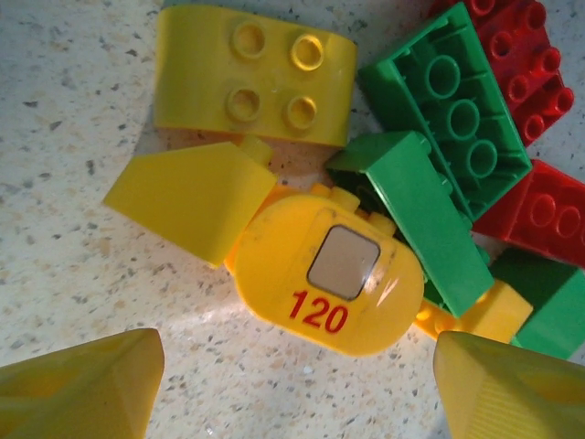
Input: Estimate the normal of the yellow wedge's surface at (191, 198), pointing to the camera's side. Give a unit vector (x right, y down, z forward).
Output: [0.30, 0.19, -0.93]
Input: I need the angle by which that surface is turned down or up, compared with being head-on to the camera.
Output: 8° down
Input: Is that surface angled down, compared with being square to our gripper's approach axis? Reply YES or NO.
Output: NO
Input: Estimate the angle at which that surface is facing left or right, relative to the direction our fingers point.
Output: 19° right
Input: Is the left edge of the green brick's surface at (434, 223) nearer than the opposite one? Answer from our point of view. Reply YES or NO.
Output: YES
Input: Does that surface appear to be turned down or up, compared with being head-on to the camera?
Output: Down
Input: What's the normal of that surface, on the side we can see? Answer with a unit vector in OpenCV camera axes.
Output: [0.30, 0.19, -0.94]
